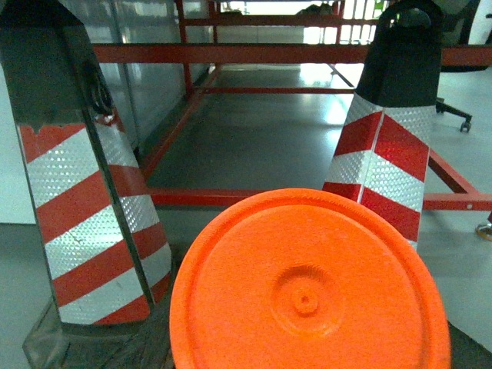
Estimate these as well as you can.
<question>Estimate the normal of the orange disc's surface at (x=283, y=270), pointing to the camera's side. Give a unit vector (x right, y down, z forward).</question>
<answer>(0.00, -0.13, -0.99)</answer>
